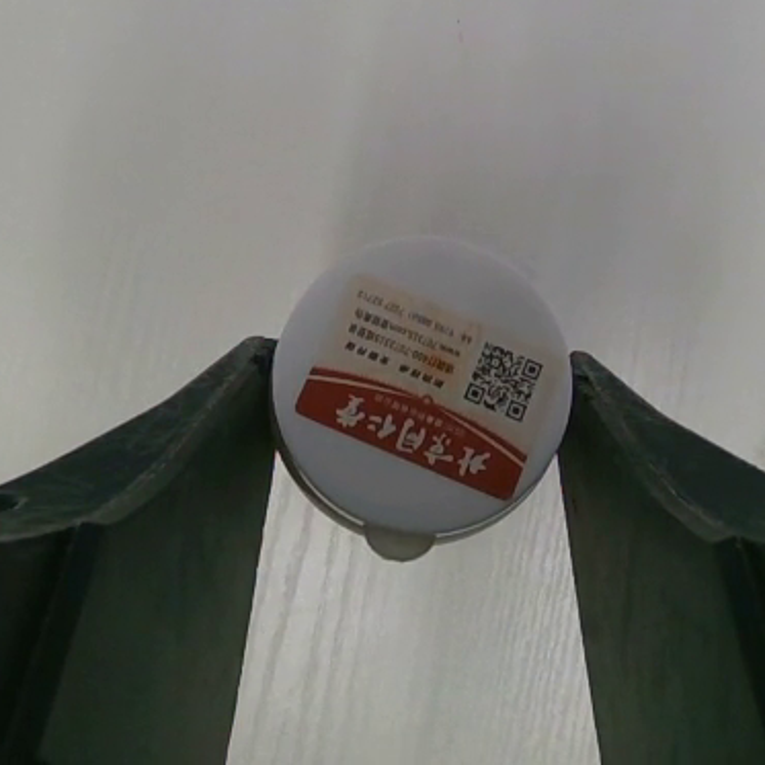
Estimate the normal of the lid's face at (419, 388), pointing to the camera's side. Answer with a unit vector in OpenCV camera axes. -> (0.00, -0.10, -1.00)
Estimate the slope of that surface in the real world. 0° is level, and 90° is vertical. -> 12 deg
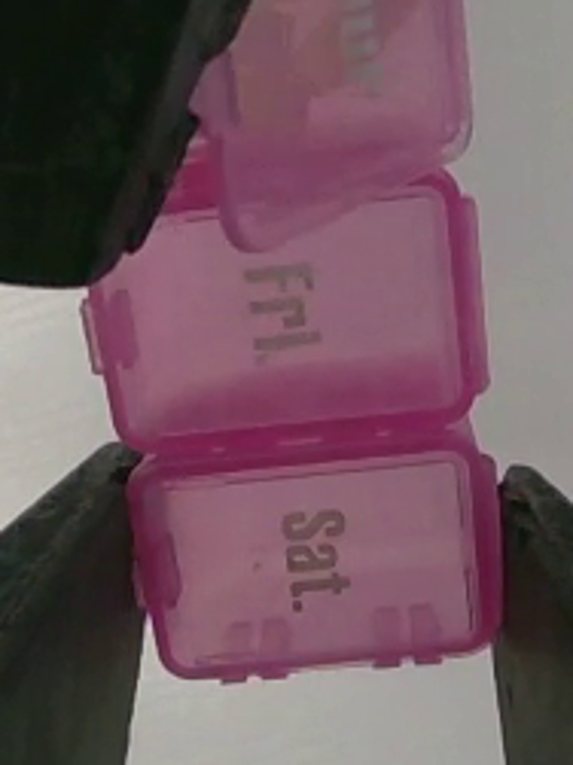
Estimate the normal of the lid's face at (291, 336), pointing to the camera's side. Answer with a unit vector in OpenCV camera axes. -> (-0.06, 0.34, -0.94)
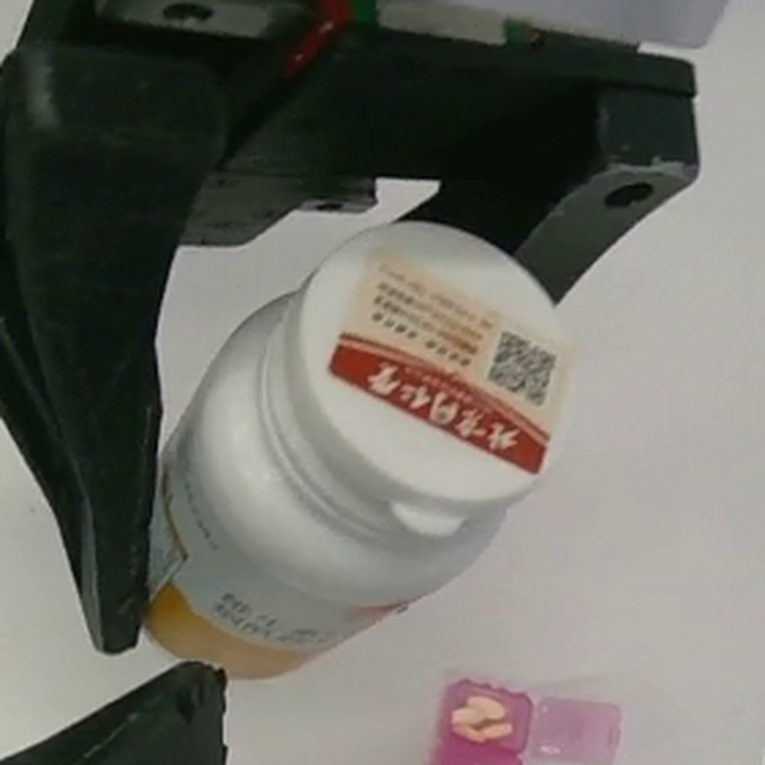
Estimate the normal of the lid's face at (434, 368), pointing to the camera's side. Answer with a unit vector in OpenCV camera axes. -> (0.37, -0.40, -0.84)
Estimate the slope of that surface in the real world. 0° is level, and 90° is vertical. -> 6 deg
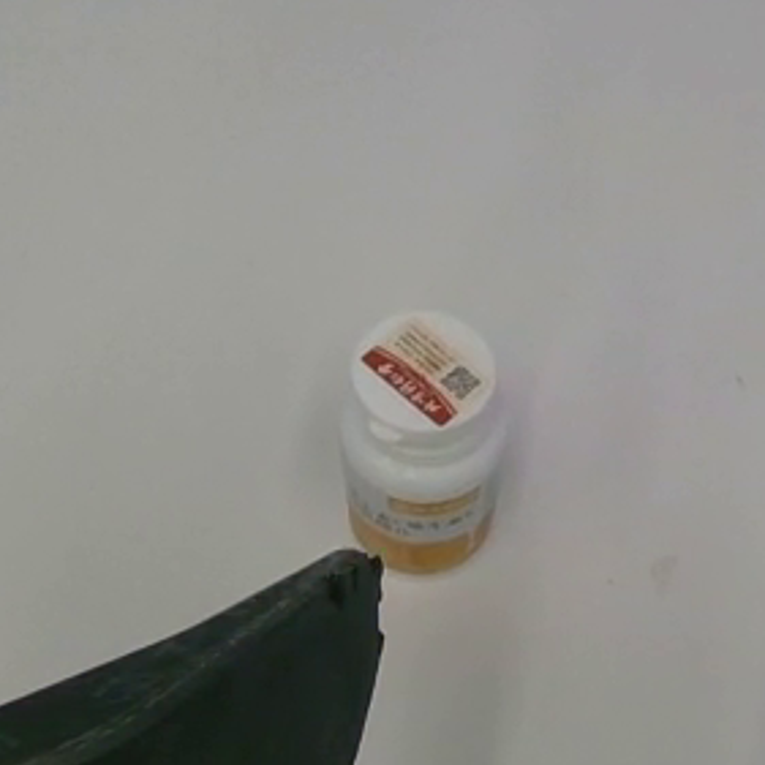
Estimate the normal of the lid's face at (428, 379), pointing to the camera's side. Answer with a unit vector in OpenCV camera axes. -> (-0.02, -0.49, -0.87)
